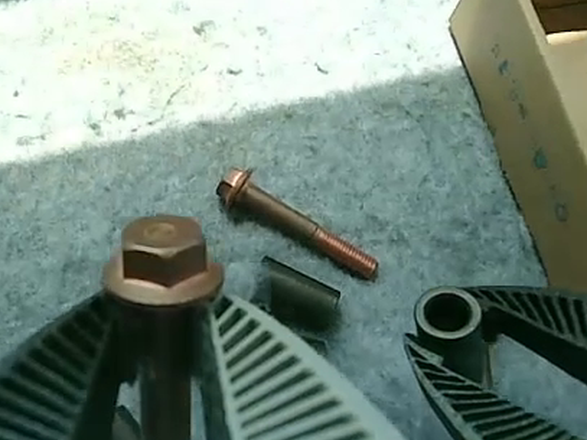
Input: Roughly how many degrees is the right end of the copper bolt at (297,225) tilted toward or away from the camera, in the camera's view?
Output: 2 degrees away
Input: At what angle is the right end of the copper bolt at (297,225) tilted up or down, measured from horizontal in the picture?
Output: 31 degrees down
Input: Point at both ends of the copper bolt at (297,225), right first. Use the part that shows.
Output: (377,273) and (221,180)
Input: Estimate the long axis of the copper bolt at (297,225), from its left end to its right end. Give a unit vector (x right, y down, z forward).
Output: (0.86, 0.51, 0.03)
